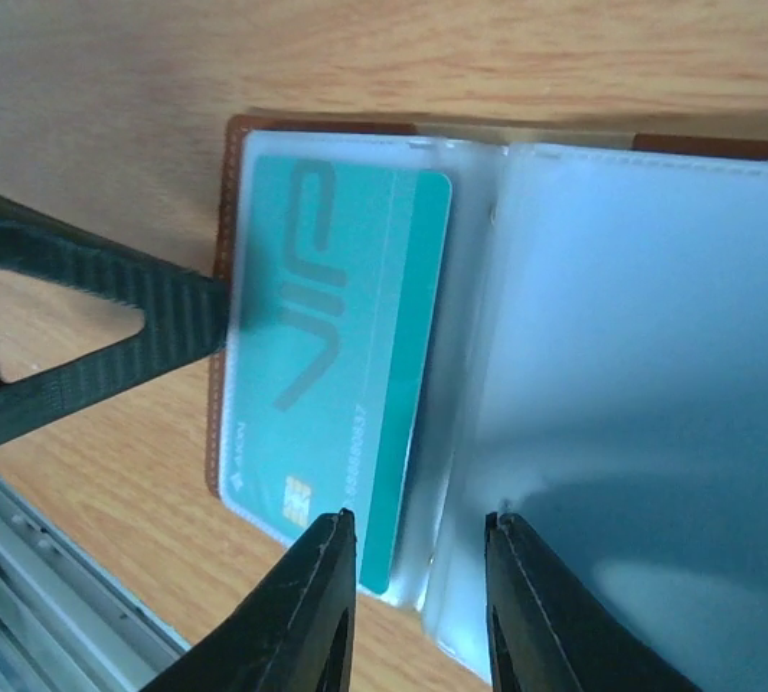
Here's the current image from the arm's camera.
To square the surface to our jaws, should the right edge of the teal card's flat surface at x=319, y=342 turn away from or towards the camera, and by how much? turn it 36 deg away from the camera
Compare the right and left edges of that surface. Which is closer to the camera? the right edge
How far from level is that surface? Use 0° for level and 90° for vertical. 2 deg
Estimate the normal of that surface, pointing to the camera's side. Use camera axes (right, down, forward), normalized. x=-0.64, y=0.10, z=-0.76
